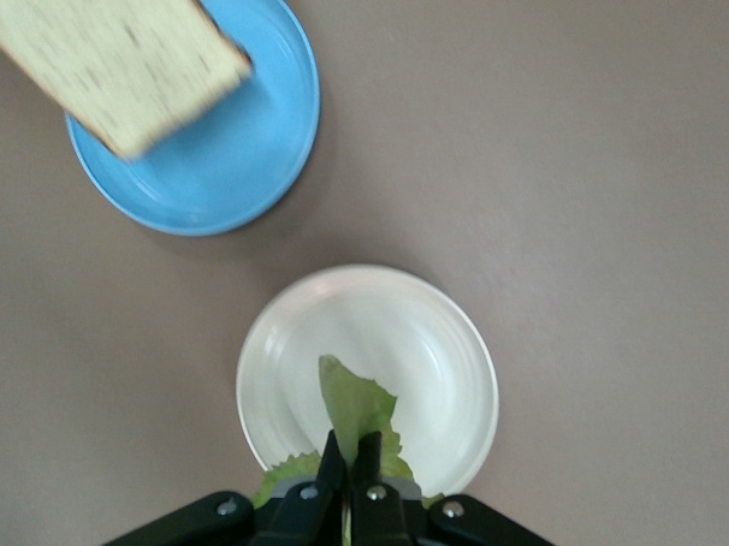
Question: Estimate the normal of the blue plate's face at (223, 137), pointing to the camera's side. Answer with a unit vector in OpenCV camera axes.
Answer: [-0.11, 0.07, -0.99]

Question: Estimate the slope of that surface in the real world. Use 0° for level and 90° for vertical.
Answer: 2°

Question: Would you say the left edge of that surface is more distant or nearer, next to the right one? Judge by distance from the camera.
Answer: more distant

